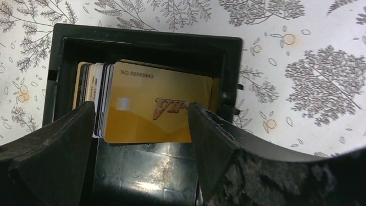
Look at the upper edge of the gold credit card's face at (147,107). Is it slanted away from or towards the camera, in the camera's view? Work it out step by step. Normal (right, down, forward): (0.55, 0.18, -0.81)
Result: Towards
